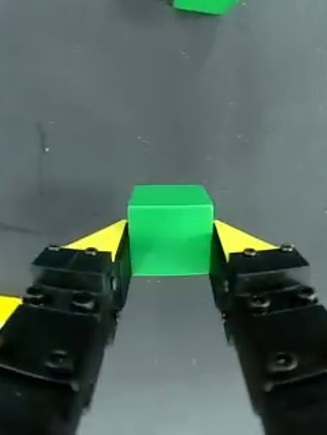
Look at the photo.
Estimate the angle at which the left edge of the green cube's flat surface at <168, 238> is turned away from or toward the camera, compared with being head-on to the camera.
0°.
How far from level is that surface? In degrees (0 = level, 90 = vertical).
5°.
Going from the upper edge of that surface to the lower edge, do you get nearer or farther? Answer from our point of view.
Farther.
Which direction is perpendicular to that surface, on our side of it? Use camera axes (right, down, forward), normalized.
(-0.01, 0.34, -0.94)
